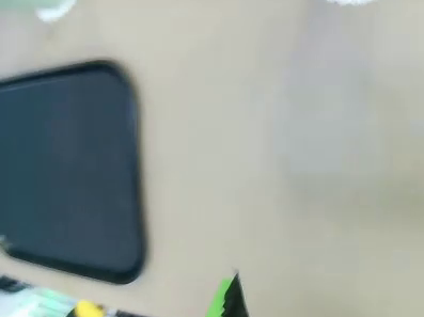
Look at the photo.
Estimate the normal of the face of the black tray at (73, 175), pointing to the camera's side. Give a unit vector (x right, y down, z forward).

(-0.41, 0.15, -0.90)

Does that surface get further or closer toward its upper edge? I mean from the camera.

Closer

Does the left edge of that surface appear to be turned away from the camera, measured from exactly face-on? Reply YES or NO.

YES

